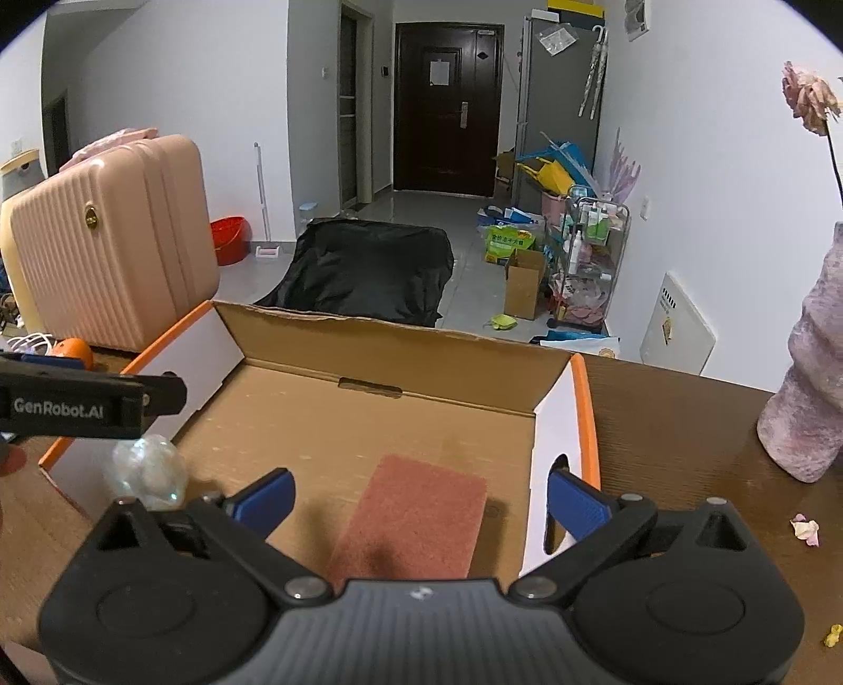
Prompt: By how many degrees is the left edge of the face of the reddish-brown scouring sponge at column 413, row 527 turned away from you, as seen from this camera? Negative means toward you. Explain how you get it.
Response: Normal (right, down, forward): [0.01, -0.82, -0.57]
Result: 0

